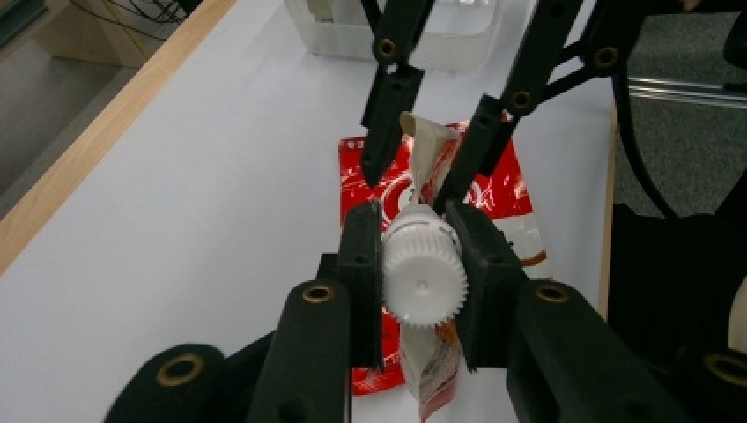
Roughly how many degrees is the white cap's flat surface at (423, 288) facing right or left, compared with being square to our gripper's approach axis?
5 deg left.
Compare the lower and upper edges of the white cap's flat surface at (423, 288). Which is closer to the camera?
Upper.
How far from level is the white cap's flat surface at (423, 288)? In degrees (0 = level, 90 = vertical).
42 deg.
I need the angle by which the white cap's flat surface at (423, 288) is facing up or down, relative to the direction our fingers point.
6 deg up.
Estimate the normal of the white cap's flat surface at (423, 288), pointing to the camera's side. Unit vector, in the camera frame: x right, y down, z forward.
[-0.09, 0.19, -0.98]
